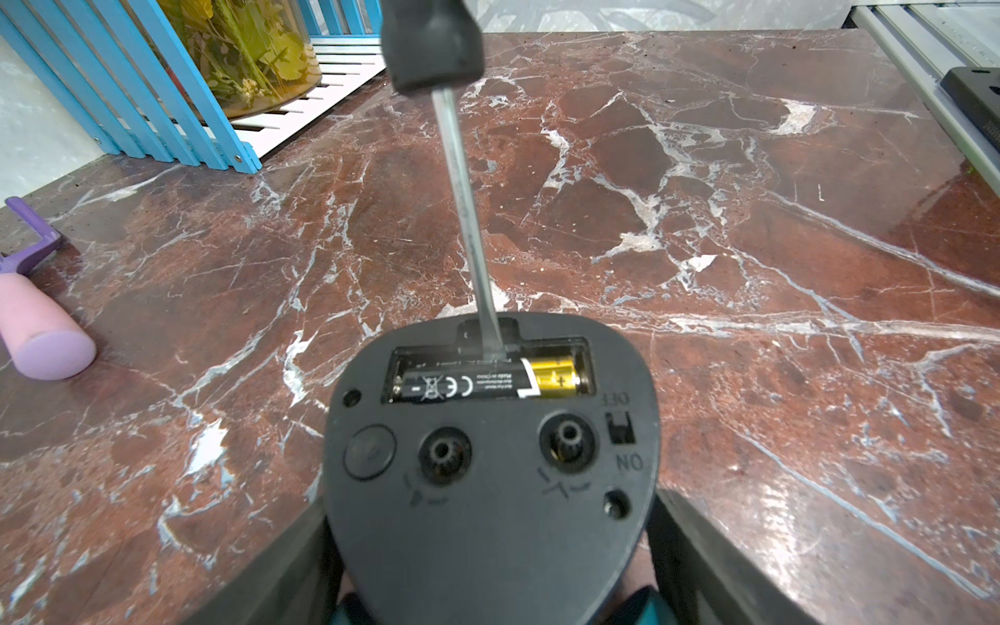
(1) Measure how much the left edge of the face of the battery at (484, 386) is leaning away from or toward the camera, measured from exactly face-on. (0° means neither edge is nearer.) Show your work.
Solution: Normal (right, down, forward): [-0.04, -0.59, -0.81]
Result: 5° away
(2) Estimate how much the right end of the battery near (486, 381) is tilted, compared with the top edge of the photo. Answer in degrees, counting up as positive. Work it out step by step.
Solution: Ends: right (582, 375); left (389, 386)
Result: 3
